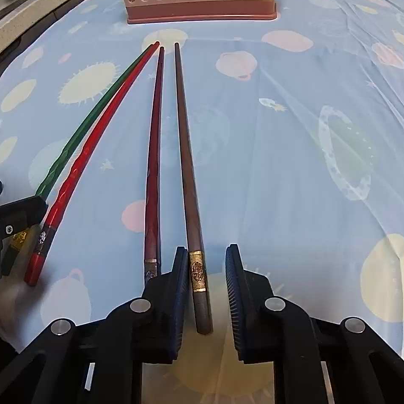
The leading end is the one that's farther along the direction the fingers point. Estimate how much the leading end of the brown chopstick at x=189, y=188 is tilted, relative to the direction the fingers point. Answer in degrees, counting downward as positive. -44
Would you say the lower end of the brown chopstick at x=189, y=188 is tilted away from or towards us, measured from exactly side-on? Towards.
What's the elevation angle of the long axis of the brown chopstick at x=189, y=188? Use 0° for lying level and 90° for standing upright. 1°.
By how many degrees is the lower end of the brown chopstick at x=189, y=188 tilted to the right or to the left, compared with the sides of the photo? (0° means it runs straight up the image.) 6° right.
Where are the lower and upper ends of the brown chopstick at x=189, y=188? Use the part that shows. x=205, y=334 and x=177, y=42
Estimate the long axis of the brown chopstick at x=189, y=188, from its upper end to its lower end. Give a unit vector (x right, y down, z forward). (0.11, 0.87, -0.47)
